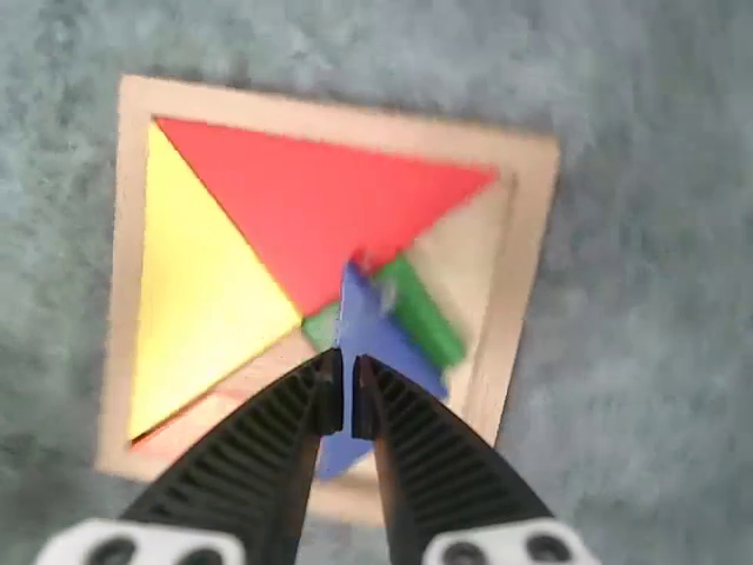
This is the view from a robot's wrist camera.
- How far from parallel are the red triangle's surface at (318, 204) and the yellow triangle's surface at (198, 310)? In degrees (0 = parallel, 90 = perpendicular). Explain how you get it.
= Normal (right, down, forward): [-0.08, 0.22, -0.97]
Other normal: [-0.12, 0.19, -0.97]
Result: 3°
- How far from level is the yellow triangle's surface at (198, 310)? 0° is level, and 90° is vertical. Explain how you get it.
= Normal (right, down, forward): [-0.12, 0.19, -0.97]
Up: [-0.09, 0.22, -0.97]
Result: 3°
